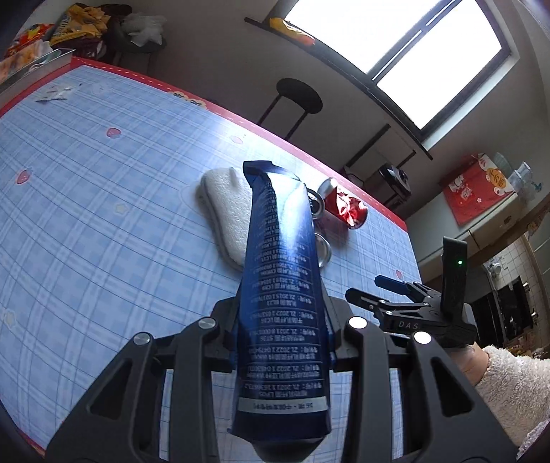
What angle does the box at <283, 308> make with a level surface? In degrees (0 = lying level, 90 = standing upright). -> 5°
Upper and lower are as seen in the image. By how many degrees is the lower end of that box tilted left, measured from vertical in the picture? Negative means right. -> -1
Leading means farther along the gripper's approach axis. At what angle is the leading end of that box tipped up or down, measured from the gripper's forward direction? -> 33° up
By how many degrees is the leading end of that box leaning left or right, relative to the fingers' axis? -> 1° left
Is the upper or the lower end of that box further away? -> upper
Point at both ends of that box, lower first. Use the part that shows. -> <286, 452> and <279, 159>
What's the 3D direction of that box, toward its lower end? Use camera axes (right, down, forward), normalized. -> [0.00, 0.75, -0.66]
